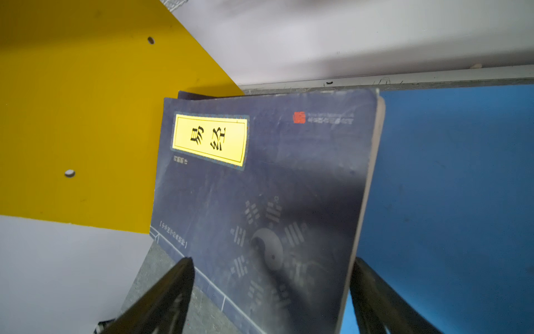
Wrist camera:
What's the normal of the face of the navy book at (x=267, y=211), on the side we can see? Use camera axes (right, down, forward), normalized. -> [-0.60, -0.10, -0.79]
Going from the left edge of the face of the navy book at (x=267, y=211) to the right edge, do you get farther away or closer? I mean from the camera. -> closer
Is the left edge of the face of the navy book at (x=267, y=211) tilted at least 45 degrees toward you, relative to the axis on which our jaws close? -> no
